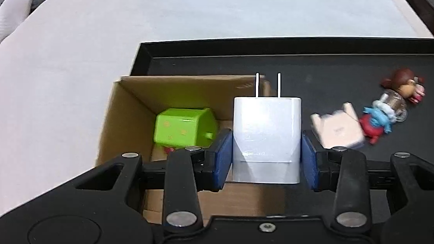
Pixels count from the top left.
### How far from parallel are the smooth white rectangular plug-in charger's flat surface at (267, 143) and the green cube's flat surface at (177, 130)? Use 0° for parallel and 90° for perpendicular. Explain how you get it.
Normal (right, down, forward): [-0.24, -0.11, -0.96]
Other normal: [-0.36, -0.23, -0.91]
Result: 10 degrees

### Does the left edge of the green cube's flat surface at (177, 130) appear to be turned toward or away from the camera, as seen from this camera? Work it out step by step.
Normal (right, down, forward): [-0.36, -0.23, -0.91]
Result: away

